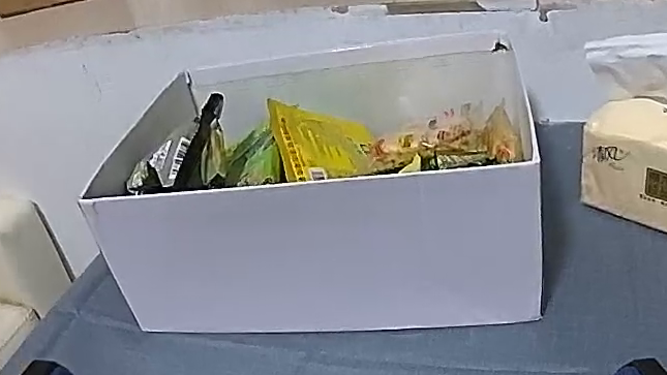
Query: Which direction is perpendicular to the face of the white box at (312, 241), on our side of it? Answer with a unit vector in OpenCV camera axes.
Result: x=-0.14, y=0.57, z=-0.81
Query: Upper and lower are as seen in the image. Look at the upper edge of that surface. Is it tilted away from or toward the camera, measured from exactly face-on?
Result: Toward.
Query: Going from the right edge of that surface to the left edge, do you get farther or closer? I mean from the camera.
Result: Farther.
